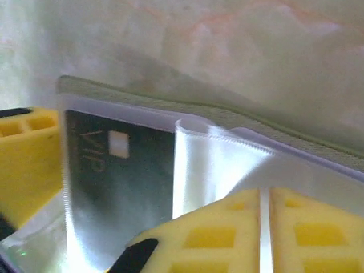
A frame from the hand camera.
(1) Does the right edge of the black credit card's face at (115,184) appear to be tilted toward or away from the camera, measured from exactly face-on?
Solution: Toward the camera.
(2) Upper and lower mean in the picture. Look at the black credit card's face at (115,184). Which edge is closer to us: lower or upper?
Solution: The upper edge.
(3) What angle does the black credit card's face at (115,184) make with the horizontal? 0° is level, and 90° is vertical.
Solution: 14°.
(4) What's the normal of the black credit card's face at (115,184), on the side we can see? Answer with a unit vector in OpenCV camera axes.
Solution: x=-0.51, y=0.33, z=-0.79
